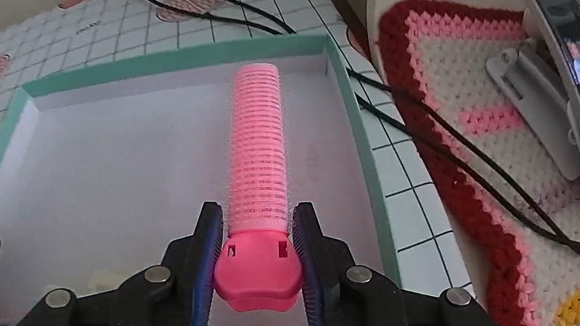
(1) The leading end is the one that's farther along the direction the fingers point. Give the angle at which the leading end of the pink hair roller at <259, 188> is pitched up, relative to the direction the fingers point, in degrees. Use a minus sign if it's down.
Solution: 36
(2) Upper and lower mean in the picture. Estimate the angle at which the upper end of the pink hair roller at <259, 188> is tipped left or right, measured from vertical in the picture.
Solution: left by 1°
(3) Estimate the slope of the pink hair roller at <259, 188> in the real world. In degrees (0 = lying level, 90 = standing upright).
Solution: 0°
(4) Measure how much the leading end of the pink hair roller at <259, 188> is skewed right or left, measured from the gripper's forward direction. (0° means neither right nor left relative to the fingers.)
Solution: 0°
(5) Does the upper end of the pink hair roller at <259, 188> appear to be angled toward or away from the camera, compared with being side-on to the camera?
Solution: away from the camera
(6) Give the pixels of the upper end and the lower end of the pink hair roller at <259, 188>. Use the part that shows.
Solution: <257, 64> and <260, 312>
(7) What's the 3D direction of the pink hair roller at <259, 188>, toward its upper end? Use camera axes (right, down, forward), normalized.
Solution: (-0.07, -0.84, 0.53)
